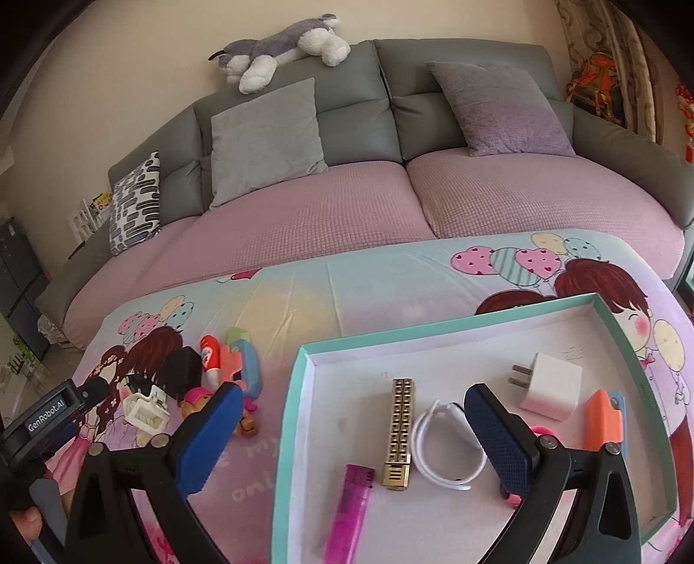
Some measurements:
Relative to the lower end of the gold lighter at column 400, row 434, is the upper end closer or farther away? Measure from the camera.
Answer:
farther away
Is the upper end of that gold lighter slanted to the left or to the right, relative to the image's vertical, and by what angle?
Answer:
5 degrees right
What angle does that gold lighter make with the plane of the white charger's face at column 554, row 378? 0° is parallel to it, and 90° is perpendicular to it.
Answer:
1 degree
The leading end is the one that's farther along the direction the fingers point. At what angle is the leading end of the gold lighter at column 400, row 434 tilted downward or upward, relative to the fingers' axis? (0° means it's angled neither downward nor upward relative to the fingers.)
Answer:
32 degrees up
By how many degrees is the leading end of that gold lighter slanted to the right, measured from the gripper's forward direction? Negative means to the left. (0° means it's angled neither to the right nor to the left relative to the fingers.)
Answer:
11
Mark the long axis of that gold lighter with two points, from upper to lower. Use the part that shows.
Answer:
column 404, row 378 and column 394, row 490
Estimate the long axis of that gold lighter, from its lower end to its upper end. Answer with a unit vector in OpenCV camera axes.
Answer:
x=0.17, y=-0.66, z=0.74
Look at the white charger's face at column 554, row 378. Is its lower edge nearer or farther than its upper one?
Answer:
nearer
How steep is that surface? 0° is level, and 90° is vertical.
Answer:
1 degree
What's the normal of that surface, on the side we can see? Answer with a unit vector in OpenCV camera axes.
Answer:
x=-0.24, y=-0.74, z=-0.63
